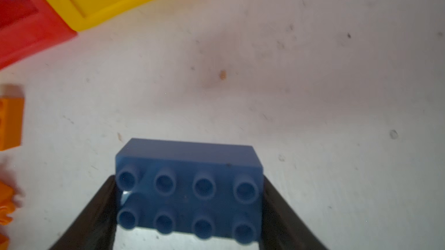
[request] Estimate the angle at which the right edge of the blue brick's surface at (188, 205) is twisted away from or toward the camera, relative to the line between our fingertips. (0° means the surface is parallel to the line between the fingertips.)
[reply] Toward the camera by 5°
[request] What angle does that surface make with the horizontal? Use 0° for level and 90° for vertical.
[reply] 9°
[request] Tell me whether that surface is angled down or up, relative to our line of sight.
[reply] Down
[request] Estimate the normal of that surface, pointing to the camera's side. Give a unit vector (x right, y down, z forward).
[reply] x=0.11, y=0.26, z=-0.96
